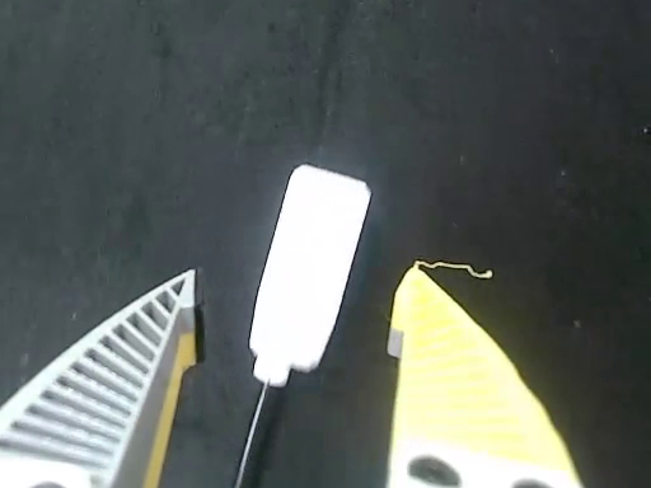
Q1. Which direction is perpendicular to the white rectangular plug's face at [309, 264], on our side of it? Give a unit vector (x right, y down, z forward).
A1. x=0.05, y=0.10, z=-0.99

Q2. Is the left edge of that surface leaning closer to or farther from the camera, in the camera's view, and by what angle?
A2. closer to the camera by 1 degree

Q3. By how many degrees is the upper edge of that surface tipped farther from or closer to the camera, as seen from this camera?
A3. closer to the camera by 8 degrees

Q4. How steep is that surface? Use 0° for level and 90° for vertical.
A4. 7 degrees

